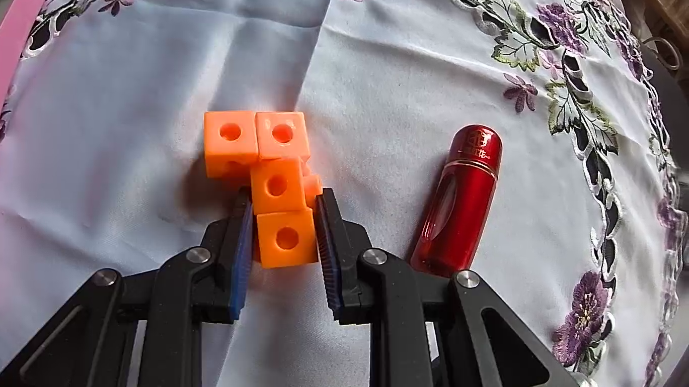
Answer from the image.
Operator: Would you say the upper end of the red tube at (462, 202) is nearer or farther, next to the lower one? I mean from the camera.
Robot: farther
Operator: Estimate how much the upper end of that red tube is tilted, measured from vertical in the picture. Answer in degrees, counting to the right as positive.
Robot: 19
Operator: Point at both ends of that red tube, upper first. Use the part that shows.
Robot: (483, 125) and (433, 276)
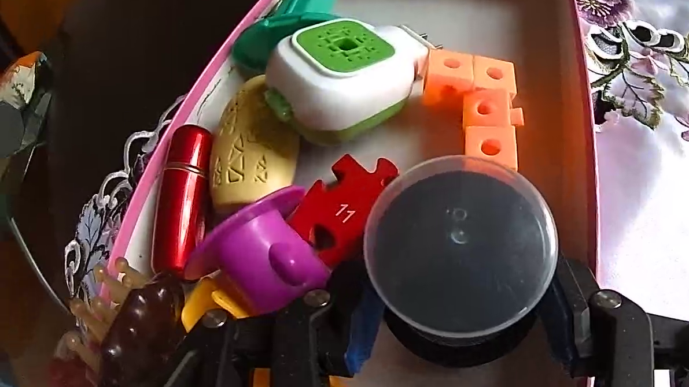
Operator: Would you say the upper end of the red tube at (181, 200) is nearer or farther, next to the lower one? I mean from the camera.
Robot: farther
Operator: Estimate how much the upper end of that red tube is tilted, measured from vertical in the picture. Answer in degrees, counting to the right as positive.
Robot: 9
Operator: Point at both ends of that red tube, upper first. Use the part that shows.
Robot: (196, 125) and (173, 276)
